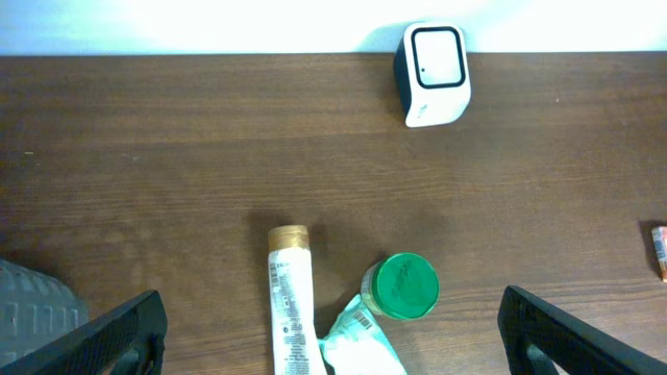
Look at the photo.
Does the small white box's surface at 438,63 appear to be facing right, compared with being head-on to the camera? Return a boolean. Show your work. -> Normal (right, down, forward): [0.13, -0.05, -0.99]
Result: true
